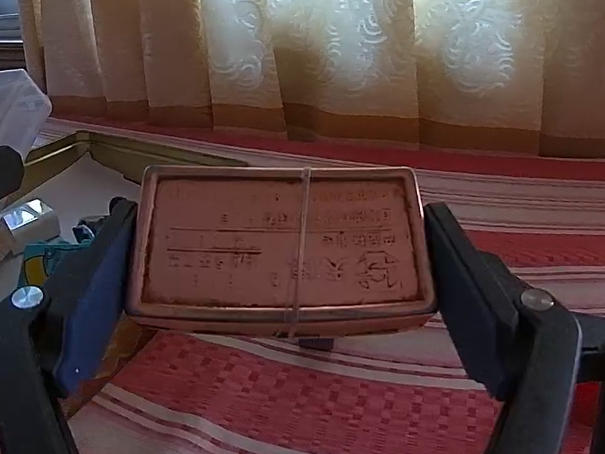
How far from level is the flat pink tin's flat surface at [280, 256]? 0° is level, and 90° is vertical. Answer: 35 deg
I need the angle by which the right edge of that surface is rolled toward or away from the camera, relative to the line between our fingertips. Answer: 1 deg away
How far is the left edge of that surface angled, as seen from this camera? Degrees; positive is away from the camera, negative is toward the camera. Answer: -1
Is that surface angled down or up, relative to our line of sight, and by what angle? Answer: 19 deg up
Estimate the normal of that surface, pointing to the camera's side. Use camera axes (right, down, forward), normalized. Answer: x=0.06, y=-0.39, z=-0.92
